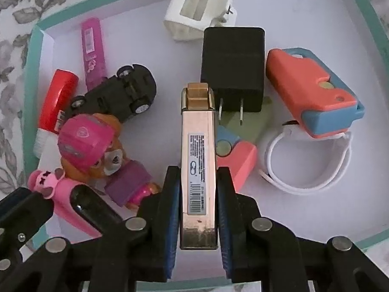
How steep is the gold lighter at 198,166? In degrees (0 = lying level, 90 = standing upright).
15 degrees.
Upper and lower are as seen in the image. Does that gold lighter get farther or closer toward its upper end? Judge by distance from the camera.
Farther.
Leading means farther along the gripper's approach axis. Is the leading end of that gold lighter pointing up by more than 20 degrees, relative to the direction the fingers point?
Yes.
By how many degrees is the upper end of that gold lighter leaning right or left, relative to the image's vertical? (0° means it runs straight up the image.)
0 degrees.
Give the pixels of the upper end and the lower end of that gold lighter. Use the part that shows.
198,82 and 198,249
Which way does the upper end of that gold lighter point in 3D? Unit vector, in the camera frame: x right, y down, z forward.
x=0.01, y=-0.93, z=0.37
